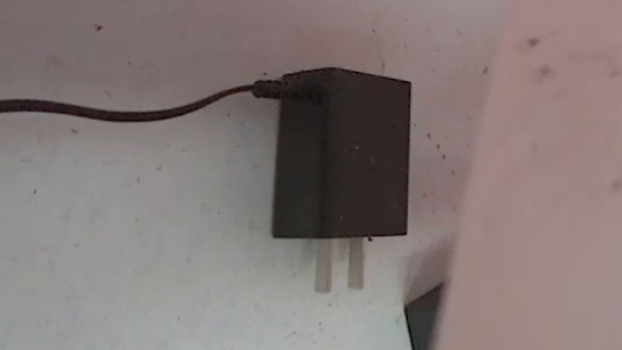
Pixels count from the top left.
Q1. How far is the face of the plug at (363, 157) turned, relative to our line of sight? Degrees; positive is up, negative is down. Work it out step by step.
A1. Normal (right, down, forward): (0.60, -0.01, -0.80)
Result: 2

